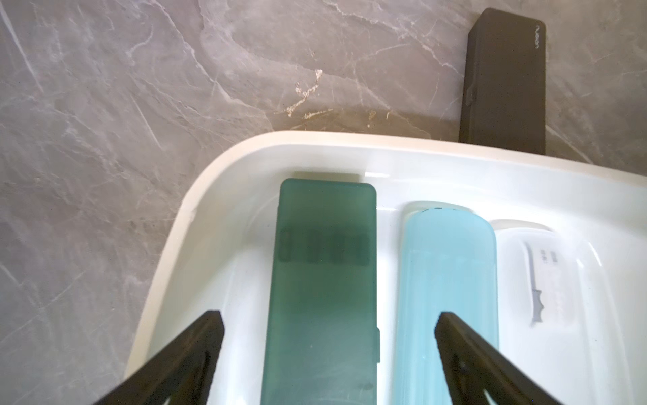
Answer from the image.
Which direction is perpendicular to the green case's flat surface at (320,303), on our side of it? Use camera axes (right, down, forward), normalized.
(0.06, -0.19, -0.98)
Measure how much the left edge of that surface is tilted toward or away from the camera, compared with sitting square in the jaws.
4 degrees toward
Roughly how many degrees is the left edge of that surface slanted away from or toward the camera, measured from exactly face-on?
3 degrees toward
